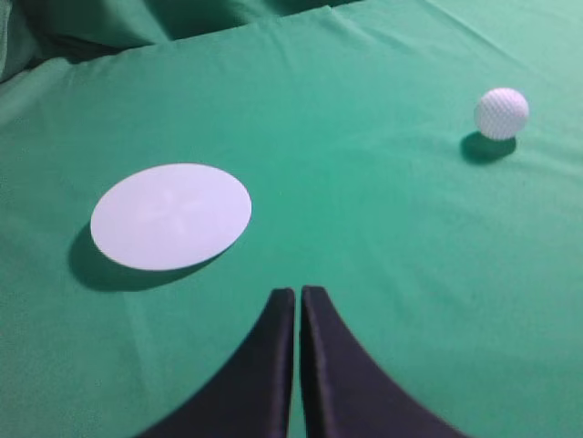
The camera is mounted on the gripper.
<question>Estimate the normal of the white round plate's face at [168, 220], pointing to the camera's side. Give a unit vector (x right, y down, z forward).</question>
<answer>[-0.01, -0.73, -0.68]</answer>
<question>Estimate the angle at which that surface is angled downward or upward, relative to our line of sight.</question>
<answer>upward by 48°</answer>
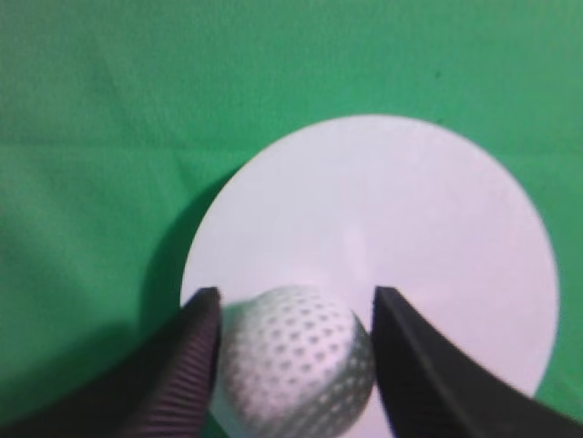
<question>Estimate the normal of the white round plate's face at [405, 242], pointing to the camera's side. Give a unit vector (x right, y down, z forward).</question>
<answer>[-0.04, 0.04, -1.00]</answer>
